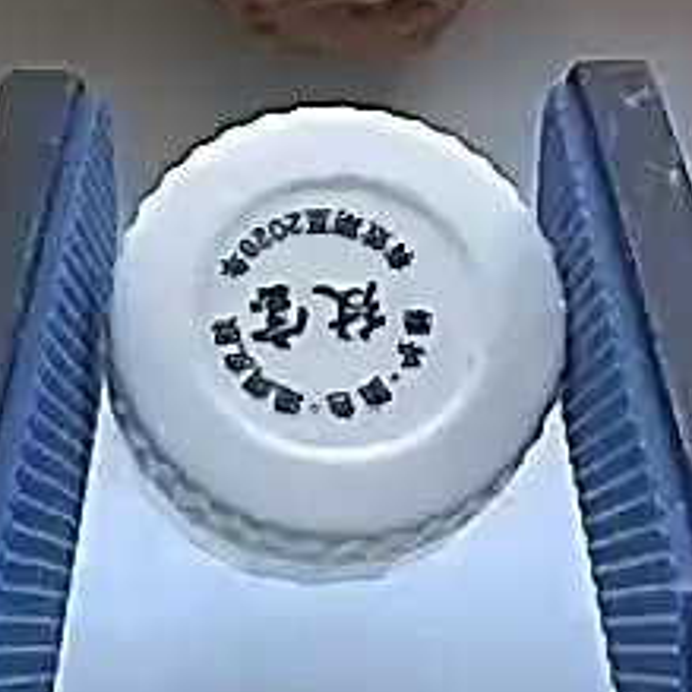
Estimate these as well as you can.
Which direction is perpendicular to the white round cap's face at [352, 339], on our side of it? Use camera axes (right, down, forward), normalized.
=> (0.05, -0.21, -0.98)
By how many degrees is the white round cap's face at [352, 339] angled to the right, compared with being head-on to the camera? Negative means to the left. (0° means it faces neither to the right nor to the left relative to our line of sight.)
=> 3
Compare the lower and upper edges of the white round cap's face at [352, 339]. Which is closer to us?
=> the lower edge
